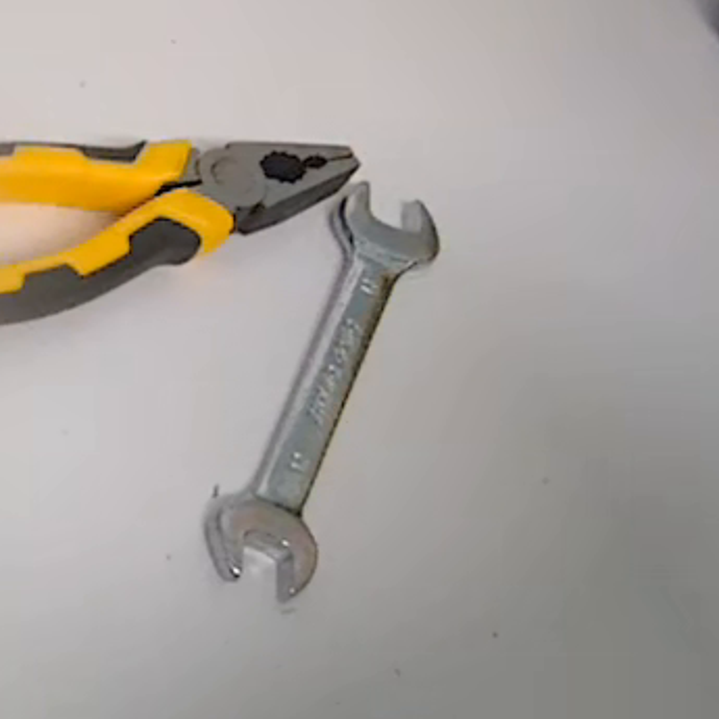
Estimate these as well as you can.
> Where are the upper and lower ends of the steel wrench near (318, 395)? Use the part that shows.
(401, 195) and (239, 586)
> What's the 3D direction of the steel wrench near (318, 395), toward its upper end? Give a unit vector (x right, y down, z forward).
x=0.23, y=-0.64, z=0.73
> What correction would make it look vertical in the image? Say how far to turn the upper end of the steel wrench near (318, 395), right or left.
turn it left by 23°
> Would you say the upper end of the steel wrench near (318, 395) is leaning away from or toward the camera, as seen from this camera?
away
